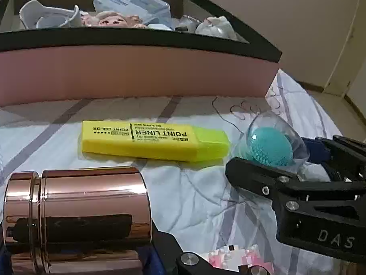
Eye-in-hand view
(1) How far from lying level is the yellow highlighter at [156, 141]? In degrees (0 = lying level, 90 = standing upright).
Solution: 1 degree
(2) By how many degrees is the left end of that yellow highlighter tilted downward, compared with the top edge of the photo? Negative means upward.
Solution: -5
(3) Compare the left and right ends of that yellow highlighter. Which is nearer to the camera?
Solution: the left end
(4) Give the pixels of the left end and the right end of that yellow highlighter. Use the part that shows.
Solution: [82, 134] and [229, 148]
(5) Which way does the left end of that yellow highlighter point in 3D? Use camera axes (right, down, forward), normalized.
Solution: x=-0.92, y=-0.09, z=-0.38
